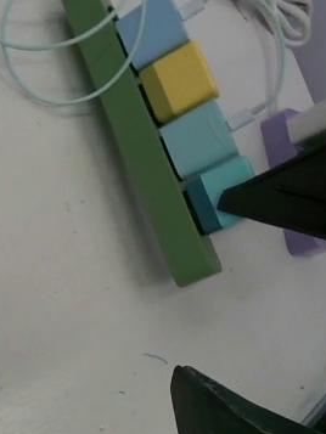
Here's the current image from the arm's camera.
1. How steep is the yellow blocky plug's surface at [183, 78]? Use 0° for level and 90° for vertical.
55°
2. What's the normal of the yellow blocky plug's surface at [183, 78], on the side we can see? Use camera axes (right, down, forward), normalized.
(-0.11, -0.06, -0.99)
